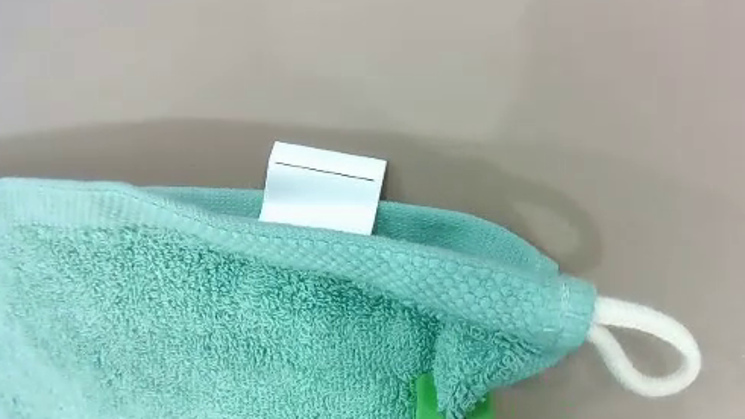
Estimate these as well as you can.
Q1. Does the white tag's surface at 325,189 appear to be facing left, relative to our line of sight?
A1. Yes

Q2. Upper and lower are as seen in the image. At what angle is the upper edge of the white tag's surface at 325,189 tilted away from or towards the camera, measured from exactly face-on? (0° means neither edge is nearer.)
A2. 5 degrees away

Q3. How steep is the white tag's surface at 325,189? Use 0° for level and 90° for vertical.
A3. 18 degrees

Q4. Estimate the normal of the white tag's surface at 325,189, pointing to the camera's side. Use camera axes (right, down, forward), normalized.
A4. x=-0.16, y=-0.04, z=-0.99

